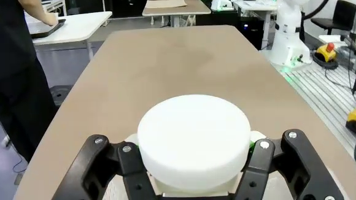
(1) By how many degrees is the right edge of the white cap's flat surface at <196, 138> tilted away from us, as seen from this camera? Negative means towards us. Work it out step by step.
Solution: Normal (right, down, forward): [-0.09, -0.80, -0.60]
Result: -3
